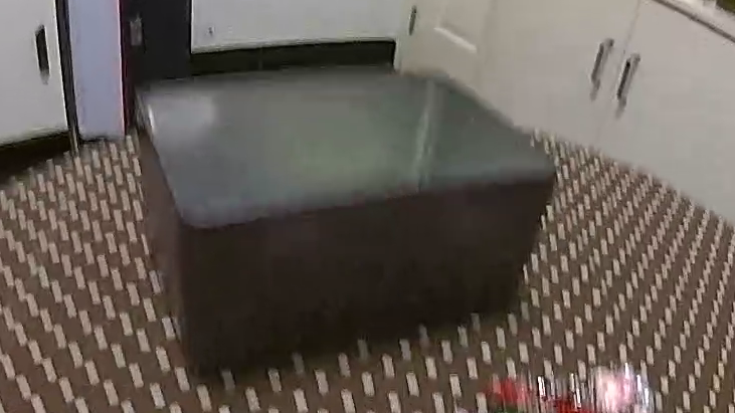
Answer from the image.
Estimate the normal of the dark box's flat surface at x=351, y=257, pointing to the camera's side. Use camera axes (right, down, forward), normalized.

(0.44, 0.52, -0.73)

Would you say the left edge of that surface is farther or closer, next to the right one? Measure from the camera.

Closer

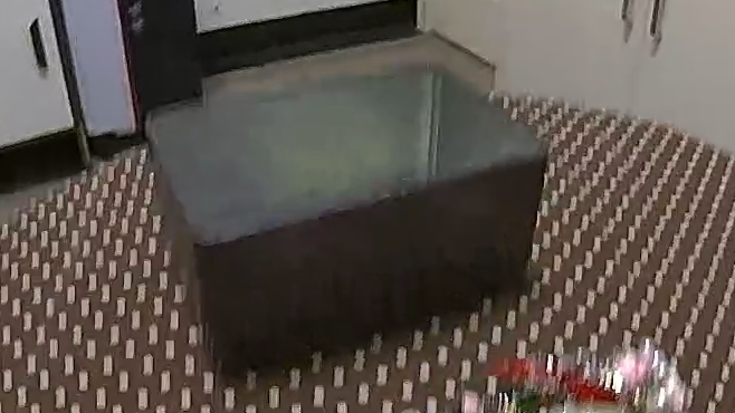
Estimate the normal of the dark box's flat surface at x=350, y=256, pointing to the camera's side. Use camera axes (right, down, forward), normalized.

(0.45, 0.50, -0.74)

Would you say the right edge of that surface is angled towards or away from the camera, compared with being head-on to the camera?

Away from the camera

